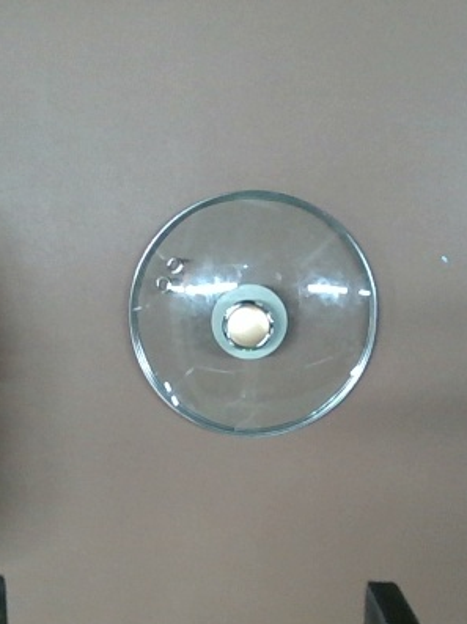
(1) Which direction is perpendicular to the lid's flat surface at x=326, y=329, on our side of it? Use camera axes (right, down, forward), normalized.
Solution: x=-0.04, y=0.11, z=-0.99
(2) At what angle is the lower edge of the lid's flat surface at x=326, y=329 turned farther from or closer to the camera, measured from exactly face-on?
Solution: 8° farther from the camera.
